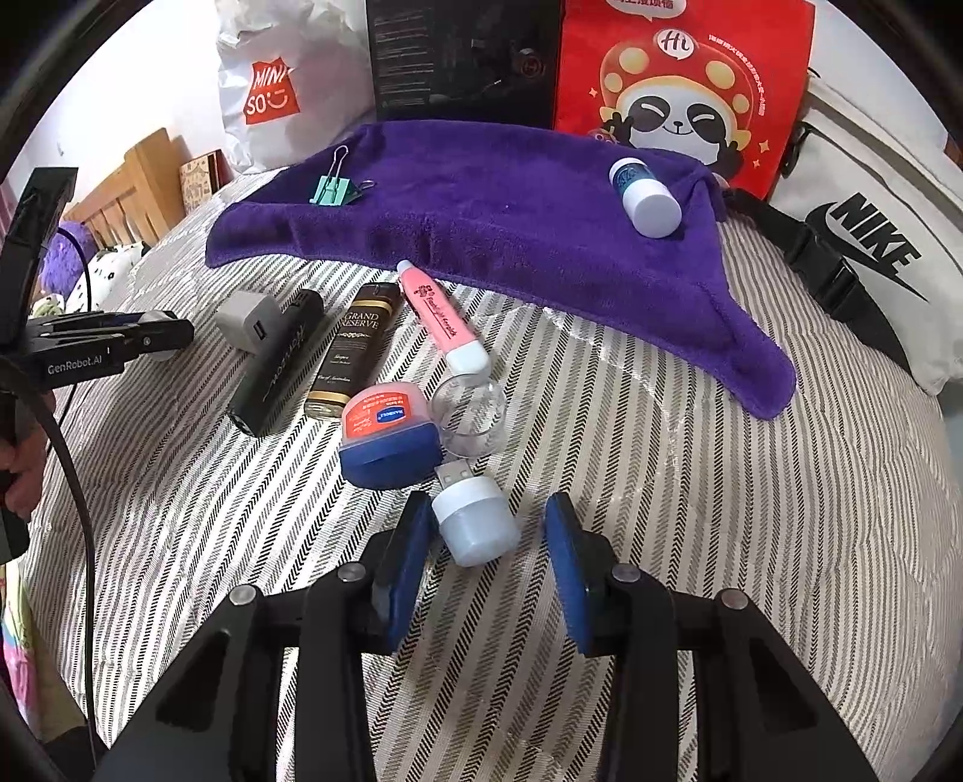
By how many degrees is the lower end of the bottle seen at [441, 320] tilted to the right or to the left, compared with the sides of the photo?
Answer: 34 degrees to the right
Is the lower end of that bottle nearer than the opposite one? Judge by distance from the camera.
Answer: yes
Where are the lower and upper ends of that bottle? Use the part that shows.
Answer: [481, 381] and [401, 261]
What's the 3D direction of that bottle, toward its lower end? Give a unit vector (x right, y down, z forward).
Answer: [0.47, 0.73, -0.50]
